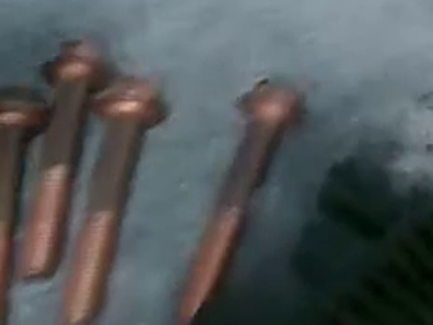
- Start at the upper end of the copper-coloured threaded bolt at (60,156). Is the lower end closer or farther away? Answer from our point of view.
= closer
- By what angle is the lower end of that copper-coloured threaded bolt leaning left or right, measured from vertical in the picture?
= left by 11 degrees
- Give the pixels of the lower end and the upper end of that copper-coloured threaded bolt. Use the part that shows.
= (37,277) and (82,41)
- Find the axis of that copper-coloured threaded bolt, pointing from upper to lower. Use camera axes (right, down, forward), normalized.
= (-0.04, 0.88, -0.46)
